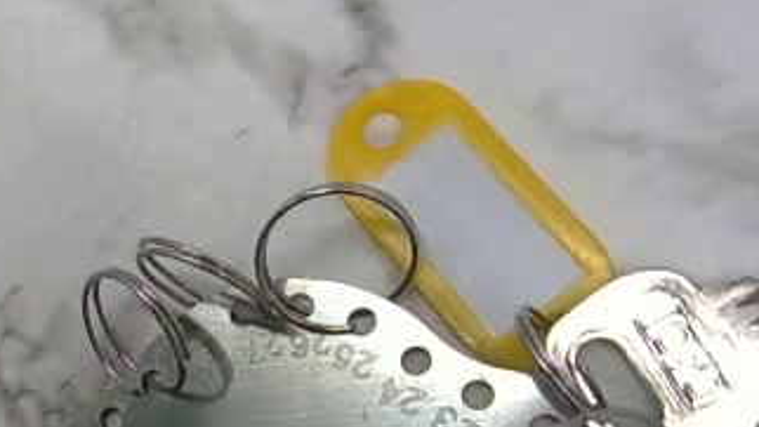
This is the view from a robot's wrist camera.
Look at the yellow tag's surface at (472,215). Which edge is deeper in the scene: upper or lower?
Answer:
the upper edge
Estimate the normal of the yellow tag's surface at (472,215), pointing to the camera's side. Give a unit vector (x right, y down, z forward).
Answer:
(-0.13, -0.24, -0.96)
